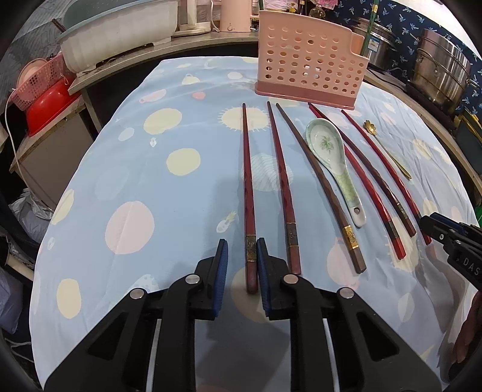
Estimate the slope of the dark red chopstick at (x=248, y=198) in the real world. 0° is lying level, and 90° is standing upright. 0 degrees
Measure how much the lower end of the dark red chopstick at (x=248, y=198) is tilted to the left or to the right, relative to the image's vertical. right by 3 degrees
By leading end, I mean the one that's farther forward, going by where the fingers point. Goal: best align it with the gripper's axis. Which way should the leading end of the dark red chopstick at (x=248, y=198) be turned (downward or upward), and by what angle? turn it down by 39 degrees
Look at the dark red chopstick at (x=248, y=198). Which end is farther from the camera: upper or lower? upper
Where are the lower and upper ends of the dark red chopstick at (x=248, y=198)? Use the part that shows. (x=252, y=293) and (x=243, y=103)
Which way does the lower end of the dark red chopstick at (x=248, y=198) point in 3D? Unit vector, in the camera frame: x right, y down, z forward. (0.01, 0.81, -0.58)
